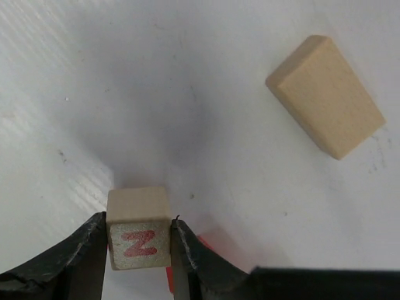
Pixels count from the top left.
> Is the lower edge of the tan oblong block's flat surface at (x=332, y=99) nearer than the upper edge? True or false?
false
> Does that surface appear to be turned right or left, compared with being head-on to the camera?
right
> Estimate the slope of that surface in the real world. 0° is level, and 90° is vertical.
1°
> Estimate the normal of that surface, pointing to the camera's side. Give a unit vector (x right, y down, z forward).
x=0.21, y=0.37, z=-0.90
